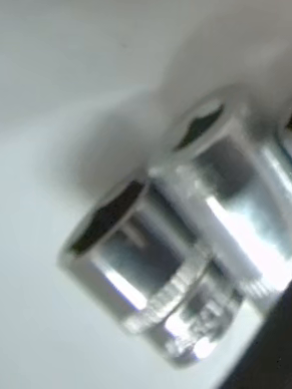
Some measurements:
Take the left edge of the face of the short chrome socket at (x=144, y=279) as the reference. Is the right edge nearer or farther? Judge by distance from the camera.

nearer

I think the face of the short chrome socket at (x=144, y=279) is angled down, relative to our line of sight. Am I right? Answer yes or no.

yes

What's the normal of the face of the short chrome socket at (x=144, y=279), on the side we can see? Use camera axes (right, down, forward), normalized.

(-0.16, 0.44, -0.89)

